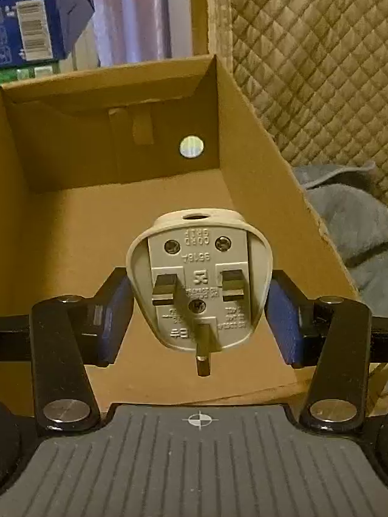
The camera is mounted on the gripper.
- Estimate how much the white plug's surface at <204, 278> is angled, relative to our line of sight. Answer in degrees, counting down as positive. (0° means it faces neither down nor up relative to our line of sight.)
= 5
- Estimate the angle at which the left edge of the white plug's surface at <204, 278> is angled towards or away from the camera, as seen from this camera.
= Towards the camera by 2 deg
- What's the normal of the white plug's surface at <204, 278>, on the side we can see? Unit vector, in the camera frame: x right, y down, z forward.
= x=0.02, y=0.04, z=-1.00
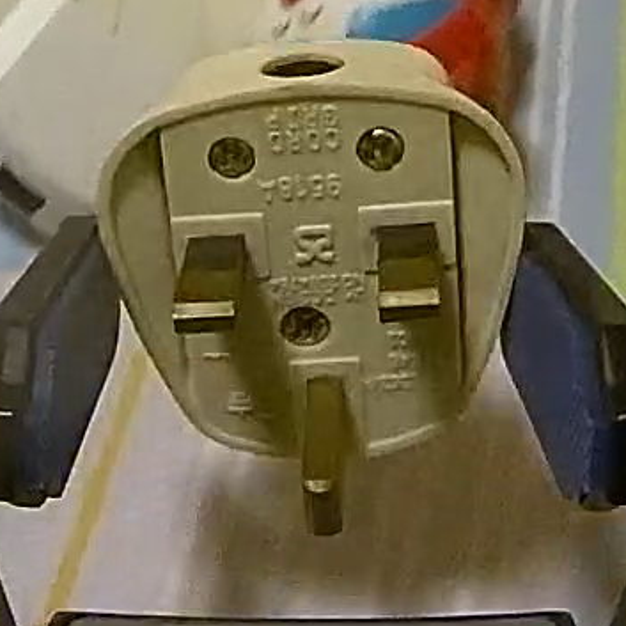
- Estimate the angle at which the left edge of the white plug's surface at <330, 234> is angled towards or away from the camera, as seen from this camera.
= 0 deg
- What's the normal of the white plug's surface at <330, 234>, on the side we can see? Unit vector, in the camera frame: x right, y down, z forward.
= x=-0.01, y=0.36, z=-0.93
